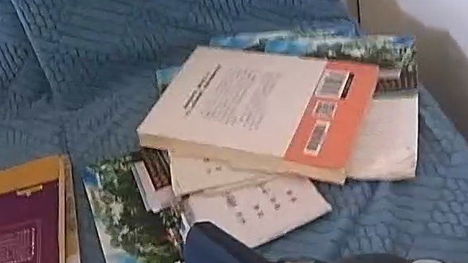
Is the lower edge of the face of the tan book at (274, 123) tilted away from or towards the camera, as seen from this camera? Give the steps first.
Normal (right, down, forward): x=-0.17, y=-0.72, z=-0.68
Result: Towards.
